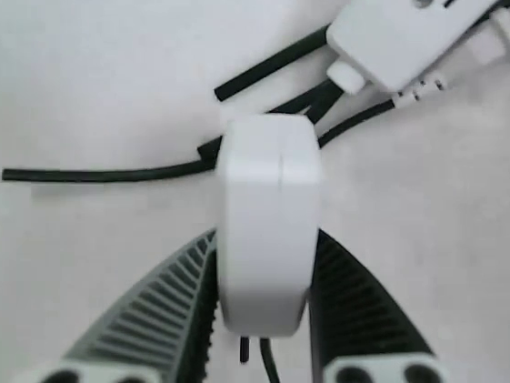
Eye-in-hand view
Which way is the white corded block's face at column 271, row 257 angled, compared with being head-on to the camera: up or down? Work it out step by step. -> Normal (right, down, forward): x=-0.02, y=0.51, z=-0.86
Result: Down
